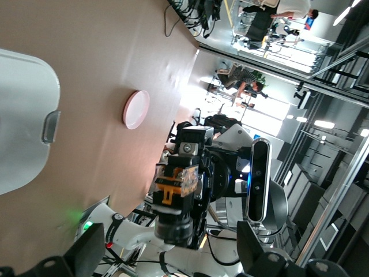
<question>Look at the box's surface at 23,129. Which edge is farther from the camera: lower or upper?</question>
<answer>The lower edge.</answer>
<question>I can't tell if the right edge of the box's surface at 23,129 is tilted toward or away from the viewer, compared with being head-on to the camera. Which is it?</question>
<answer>Away from the viewer.</answer>
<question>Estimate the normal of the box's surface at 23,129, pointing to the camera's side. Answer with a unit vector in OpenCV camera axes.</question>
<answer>[0.92, 0.34, -0.18]</answer>
